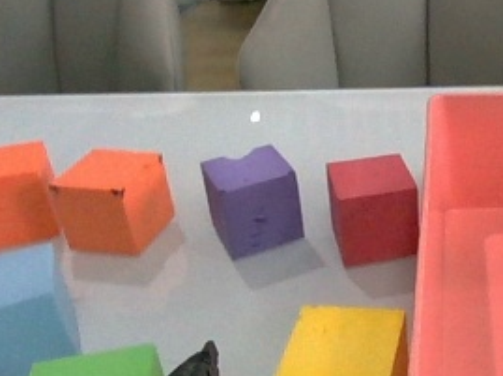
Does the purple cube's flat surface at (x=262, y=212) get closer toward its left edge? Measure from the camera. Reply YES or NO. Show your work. Normal (right, down, forward): [0.31, 0.43, -0.85]
Result: YES
